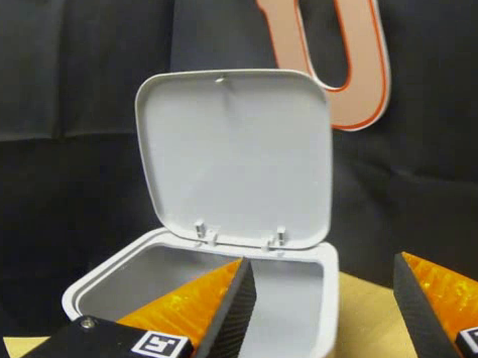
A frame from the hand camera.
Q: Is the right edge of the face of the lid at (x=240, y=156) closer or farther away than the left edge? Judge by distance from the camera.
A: closer
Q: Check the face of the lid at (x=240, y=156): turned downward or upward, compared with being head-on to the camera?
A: down
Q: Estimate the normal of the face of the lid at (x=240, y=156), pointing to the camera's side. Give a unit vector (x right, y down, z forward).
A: (-0.24, 0.44, -0.87)
